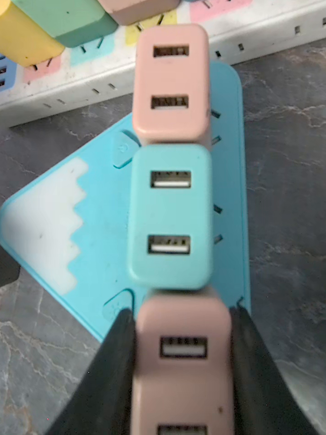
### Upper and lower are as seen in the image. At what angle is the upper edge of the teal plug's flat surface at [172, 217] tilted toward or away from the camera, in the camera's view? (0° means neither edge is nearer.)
7° away

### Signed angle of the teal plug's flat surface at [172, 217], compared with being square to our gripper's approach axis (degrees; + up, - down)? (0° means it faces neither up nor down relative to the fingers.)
44

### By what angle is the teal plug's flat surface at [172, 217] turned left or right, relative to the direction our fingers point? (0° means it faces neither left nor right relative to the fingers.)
1° left

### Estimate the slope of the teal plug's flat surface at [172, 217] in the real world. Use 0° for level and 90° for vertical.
22°

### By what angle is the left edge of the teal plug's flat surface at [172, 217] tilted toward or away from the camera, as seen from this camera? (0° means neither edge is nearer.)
2° away

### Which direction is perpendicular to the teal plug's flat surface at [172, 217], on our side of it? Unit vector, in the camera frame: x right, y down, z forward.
x=-0.06, y=-0.12, z=-0.99

